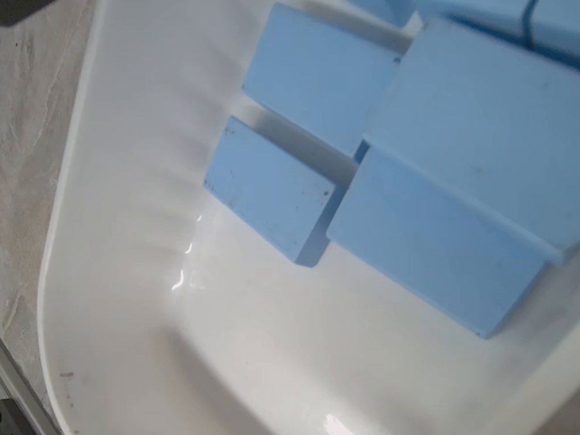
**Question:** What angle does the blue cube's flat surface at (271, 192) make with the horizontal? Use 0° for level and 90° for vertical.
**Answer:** 5°

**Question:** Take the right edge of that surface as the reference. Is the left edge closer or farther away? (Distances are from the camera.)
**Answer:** farther away

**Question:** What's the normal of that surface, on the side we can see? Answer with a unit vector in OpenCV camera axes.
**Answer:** x=-0.53, y=-0.15, z=-0.84

